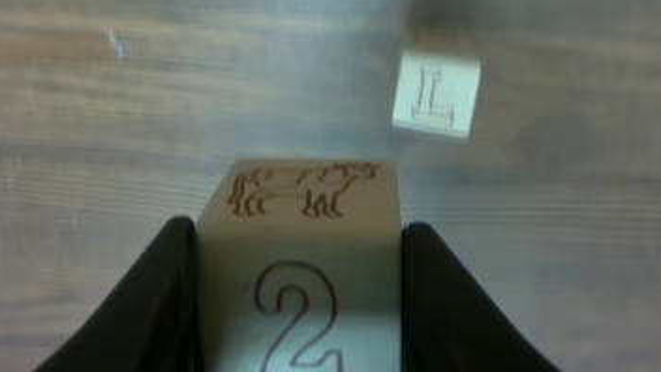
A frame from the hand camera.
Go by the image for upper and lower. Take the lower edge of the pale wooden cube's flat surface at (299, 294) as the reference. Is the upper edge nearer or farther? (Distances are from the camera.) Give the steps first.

Normal (right, down, forward): (-0.01, 0.16, -0.99)
Result: nearer

